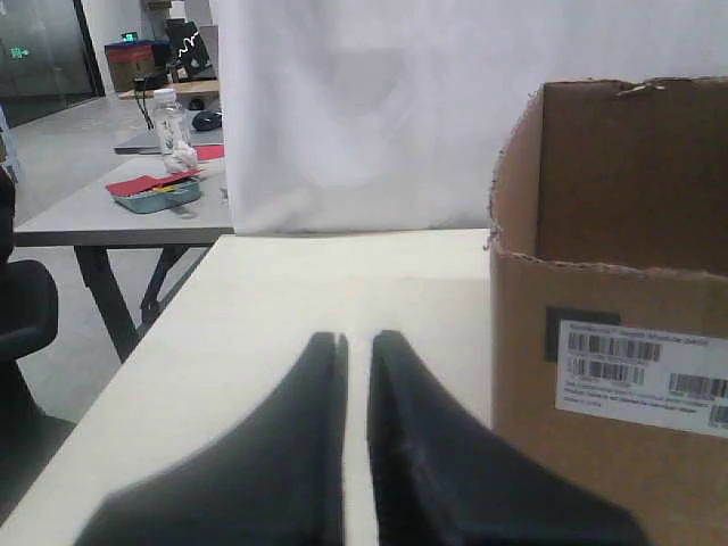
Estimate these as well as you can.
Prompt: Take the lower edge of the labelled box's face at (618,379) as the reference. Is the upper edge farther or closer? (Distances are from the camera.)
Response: Closer

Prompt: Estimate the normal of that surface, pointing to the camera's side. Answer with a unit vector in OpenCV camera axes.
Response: (-0.33, 0.53, -0.79)

